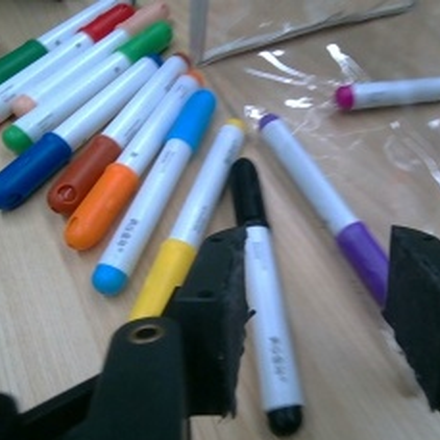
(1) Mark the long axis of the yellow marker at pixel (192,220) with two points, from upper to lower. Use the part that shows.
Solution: (239,121) and (144,323)
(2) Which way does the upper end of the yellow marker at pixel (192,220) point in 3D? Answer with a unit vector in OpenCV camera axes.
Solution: x=0.33, y=-0.77, z=0.55
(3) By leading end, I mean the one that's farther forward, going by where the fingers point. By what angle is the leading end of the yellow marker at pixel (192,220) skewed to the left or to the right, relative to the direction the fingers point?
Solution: 17° to the right
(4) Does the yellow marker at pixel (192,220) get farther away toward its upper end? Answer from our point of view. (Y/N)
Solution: Y
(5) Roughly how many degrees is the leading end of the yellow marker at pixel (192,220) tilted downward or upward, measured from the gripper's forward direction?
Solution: 36° upward
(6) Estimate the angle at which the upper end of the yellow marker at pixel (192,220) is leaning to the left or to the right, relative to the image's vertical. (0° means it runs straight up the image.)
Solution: 25° to the right
